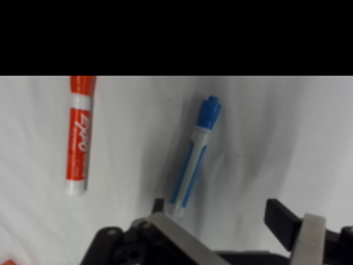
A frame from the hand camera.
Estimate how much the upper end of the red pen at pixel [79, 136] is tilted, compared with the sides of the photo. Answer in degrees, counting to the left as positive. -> -3
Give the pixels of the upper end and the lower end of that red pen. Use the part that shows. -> [83, 73] and [76, 194]
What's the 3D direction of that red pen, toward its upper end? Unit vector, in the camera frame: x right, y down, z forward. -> (0.16, -0.99, 0.02)
